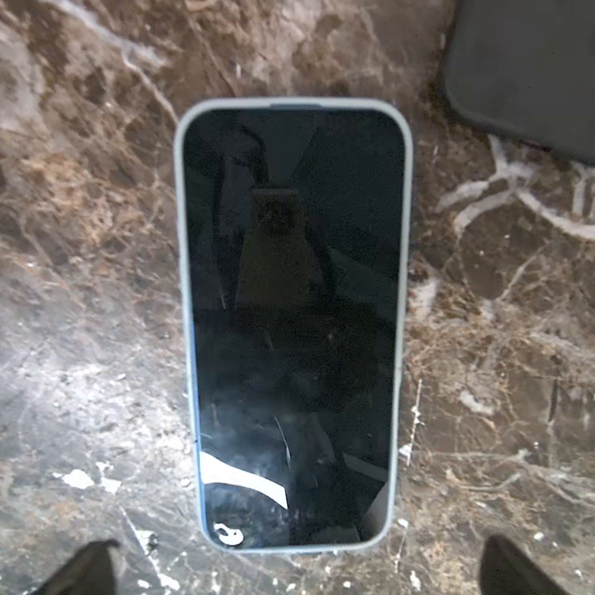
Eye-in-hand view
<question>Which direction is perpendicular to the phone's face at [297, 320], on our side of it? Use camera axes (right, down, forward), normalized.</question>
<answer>[0.06, 0.20, -0.98]</answer>
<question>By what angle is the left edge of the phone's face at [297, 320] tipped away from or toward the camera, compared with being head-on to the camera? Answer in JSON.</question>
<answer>{"direction": "toward", "degrees": 3}</answer>
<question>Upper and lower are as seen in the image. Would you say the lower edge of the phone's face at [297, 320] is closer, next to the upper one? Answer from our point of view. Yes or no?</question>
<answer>no</answer>
